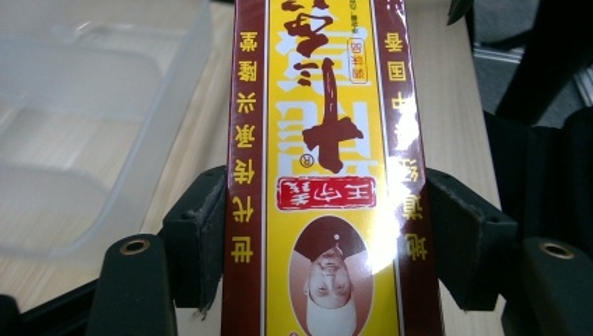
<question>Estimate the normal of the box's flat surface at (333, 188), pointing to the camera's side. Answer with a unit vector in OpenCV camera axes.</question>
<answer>[0.02, -0.27, -0.96]</answer>
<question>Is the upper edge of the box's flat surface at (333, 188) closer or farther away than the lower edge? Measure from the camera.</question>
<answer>Farther away.</answer>
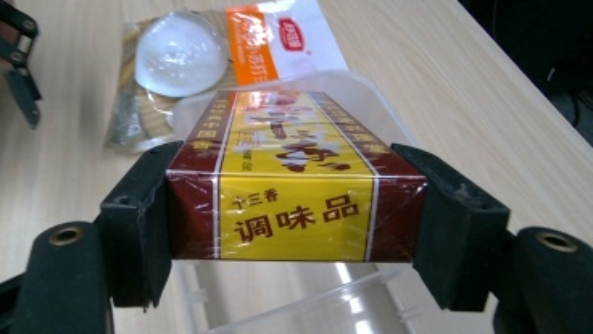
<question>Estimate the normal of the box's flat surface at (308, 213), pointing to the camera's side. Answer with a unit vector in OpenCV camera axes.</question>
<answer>[0.14, 0.37, -0.92]</answer>
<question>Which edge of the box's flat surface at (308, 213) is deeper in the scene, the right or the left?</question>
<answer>The right edge.</answer>
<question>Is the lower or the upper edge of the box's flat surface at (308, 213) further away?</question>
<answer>The lower edge.</answer>
